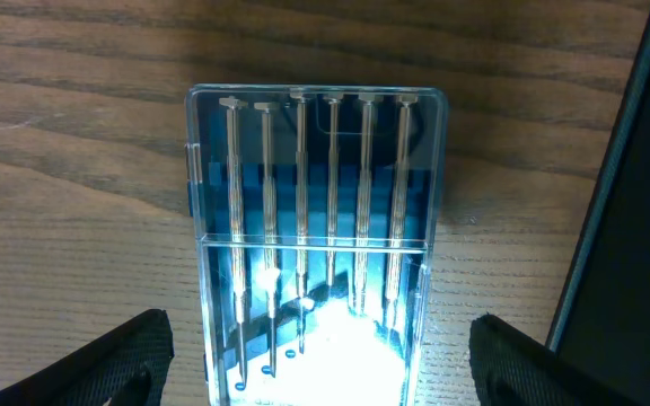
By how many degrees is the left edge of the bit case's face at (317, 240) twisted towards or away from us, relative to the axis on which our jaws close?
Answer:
away by 2°
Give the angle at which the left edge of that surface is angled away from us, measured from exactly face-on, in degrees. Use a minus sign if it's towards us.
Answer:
3
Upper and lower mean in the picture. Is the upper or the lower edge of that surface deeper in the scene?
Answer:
lower
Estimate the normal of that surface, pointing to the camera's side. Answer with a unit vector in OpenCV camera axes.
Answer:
(-0.02, 0.30, -0.95)
